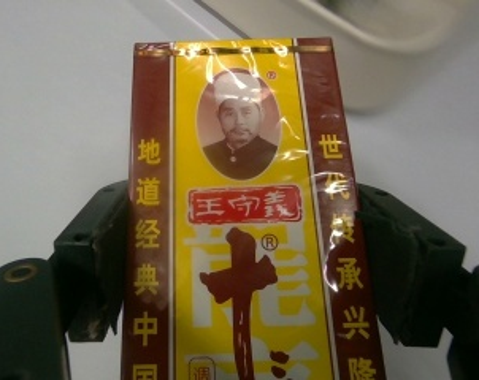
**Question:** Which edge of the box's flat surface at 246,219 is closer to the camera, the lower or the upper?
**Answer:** The lower edge.

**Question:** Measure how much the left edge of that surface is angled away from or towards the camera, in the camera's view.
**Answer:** Towards the camera by 3 deg.

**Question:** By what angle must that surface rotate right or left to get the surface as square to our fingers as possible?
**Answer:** Turn it right by 5 deg.

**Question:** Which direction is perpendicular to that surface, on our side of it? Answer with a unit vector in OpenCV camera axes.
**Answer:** (0.03, -0.24, -0.97)

